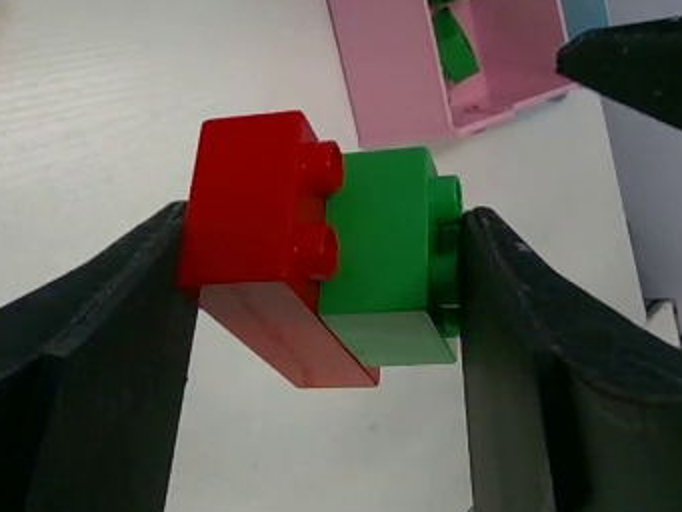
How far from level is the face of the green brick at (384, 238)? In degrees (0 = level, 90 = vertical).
60°
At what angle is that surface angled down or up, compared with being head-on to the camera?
22° up
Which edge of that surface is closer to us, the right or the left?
right
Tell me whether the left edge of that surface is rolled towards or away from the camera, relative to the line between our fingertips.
away
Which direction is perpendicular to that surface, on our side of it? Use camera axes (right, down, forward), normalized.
[-0.21, -0.34, -0.91]
